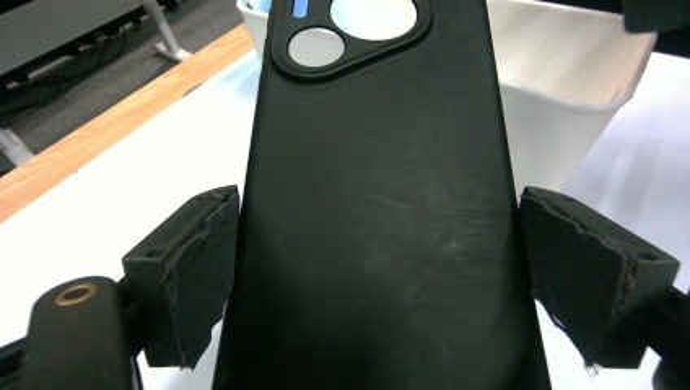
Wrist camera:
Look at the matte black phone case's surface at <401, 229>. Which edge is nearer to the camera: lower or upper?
the lower edge

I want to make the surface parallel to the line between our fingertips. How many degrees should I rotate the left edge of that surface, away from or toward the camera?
turn it away from the camera by 2°

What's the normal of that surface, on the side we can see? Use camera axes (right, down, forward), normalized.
x=0.03, y=-0.33, z=-0.94

